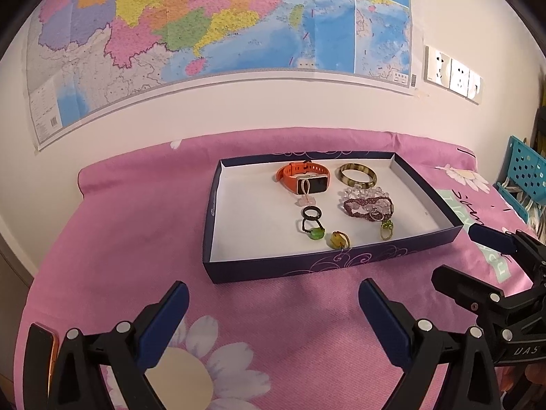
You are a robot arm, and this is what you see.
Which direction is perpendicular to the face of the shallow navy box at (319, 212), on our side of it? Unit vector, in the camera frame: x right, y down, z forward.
x=-0.02, y=-0.77, z=-0.64
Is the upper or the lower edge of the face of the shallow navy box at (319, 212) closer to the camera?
the lower edge
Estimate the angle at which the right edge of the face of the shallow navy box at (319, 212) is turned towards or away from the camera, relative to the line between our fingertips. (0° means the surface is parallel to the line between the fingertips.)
2° towards the camera
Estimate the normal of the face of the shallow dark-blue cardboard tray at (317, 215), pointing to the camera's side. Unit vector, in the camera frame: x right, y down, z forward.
x=-0.02, y=-0.77, z=-0.64
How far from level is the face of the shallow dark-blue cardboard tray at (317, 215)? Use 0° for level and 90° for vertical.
1°
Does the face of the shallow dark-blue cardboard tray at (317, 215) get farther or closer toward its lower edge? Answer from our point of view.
closer
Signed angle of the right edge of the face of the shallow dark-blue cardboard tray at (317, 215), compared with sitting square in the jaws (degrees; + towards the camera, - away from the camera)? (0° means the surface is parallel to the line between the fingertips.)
2
